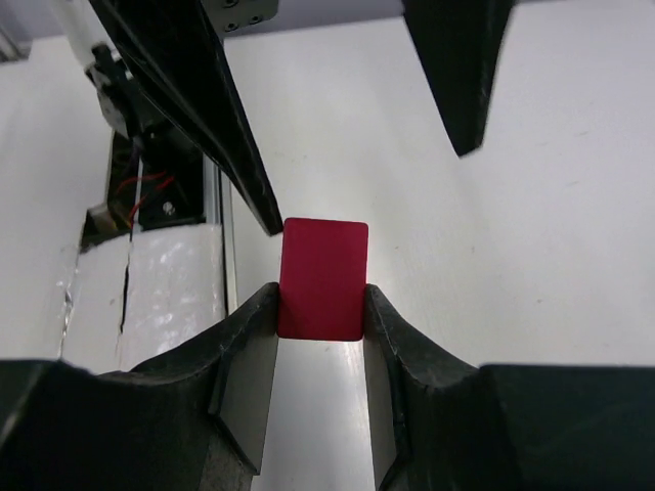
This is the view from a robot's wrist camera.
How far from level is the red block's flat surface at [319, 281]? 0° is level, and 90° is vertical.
25 degrees
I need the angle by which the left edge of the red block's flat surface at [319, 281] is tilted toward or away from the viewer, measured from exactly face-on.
Toward the viewer by 2 degrees
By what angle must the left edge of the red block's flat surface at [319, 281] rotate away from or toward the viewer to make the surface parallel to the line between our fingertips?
Turn it away from the viewer by 5 degrees
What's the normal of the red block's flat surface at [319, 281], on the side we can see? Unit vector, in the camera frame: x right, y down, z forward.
x=0.06, y=-0.13, z=-0.99
